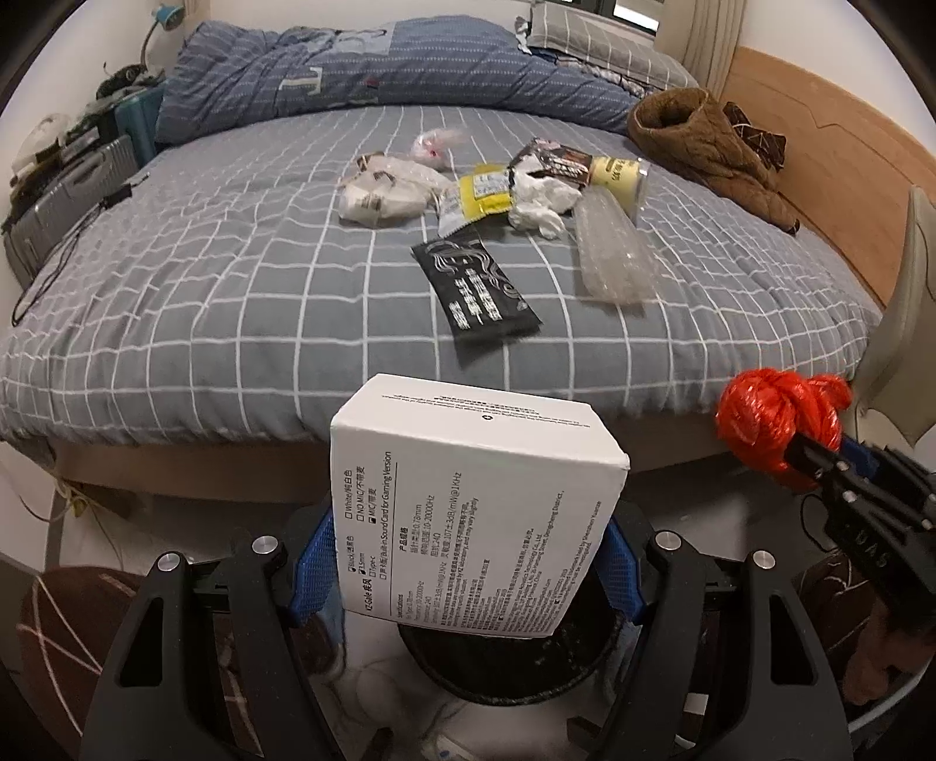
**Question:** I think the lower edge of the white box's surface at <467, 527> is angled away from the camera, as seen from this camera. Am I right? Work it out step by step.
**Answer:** Normal (right, down, forward): x=-0.04, y=0.24, z=-0.97
Result: Yes.

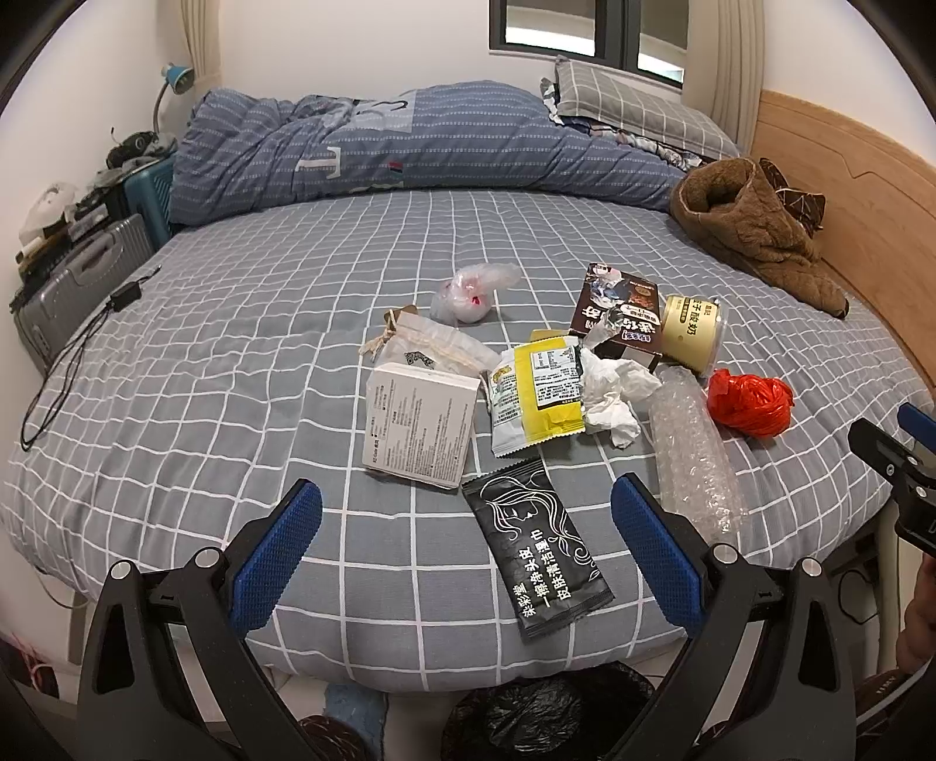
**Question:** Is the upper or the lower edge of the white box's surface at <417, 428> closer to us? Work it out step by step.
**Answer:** Normal (right, down, forward): x=-0.09, y=0.12, z=-0.99
Result: The upper edge.

